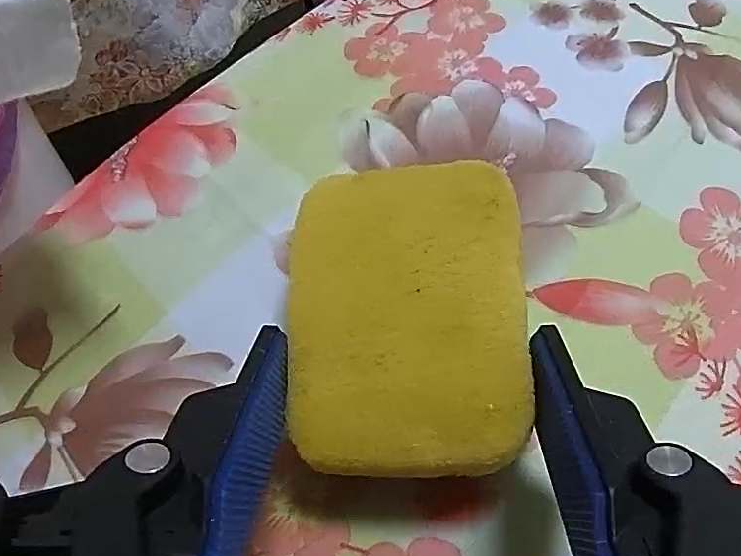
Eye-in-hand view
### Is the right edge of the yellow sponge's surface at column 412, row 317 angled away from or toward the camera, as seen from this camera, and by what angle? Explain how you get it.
Normal (right, down, forward): x=-0.19, y=-0.41, z=-0.89
Result: toward by 8 deg

